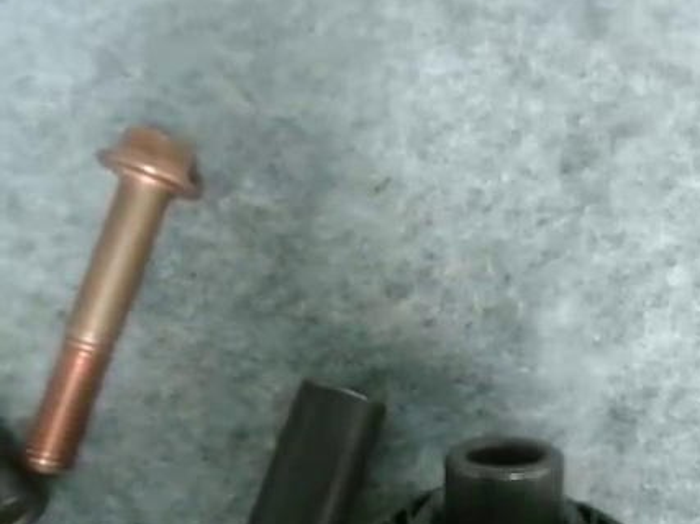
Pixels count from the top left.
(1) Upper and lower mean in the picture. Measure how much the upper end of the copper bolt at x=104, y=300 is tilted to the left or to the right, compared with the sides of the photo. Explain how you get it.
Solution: Ends: upper x=164, y=133; lower x=44, y=473
Result: 19° to the right
